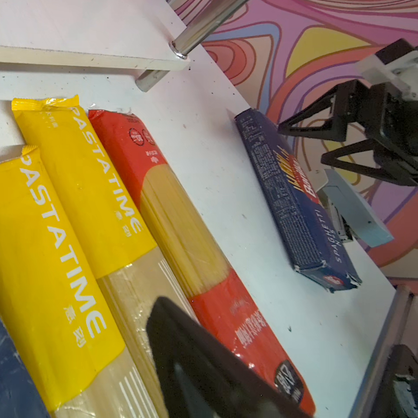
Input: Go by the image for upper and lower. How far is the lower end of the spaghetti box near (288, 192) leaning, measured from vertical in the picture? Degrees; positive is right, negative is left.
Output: 26
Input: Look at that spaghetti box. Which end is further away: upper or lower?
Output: Upper.
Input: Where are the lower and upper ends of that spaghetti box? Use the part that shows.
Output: (335, 291) and (248, 109)
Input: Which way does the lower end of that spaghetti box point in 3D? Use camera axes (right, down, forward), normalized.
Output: x=0.17, y=0.85, z=-0.50
